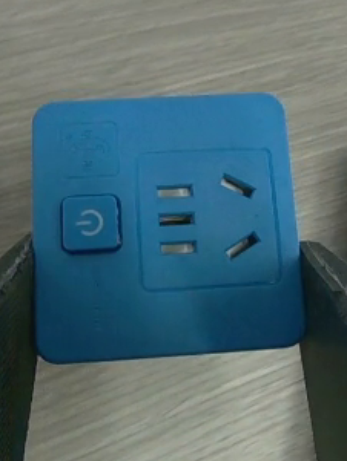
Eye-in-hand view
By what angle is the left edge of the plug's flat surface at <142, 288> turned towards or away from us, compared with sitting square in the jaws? 4° towards
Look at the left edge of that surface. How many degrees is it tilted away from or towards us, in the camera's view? 0°
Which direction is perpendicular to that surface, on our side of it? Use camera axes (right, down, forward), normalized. x=0.06, y=-0.18, z=-0.98
